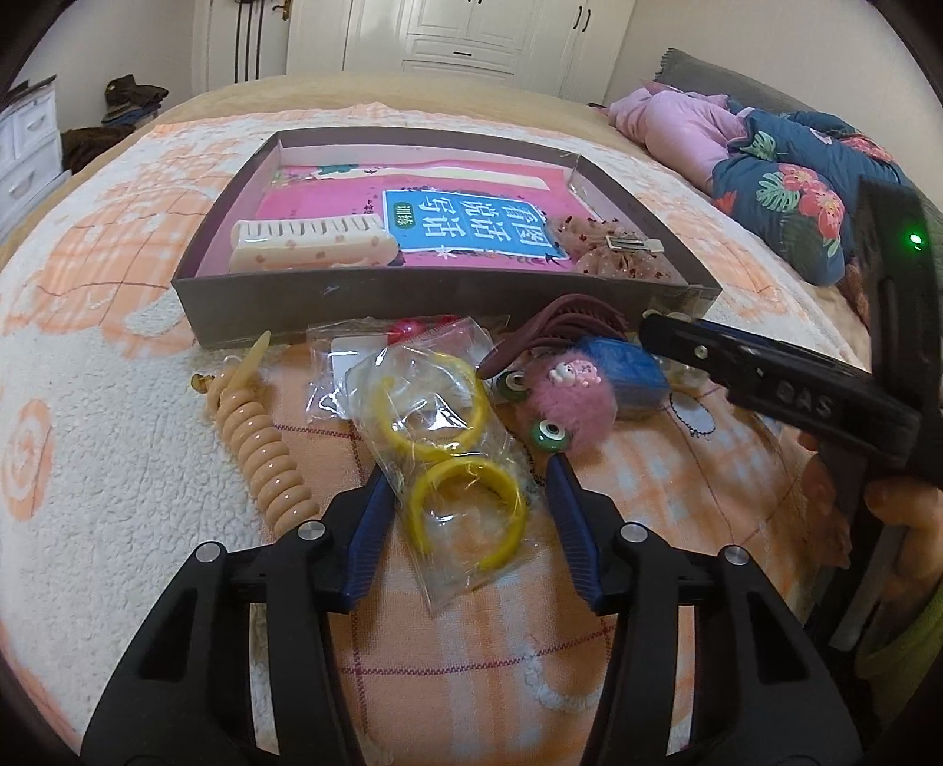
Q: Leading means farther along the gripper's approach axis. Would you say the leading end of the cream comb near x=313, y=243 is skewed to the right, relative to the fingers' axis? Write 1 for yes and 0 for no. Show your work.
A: Ends: right x=399, y=243; left x=228, y=248
Axis, left to right (right, down, forward): (0.83, -0.14, 0.55)
Fingers: (-0.01, -0.29, 0.96)
Result: 1
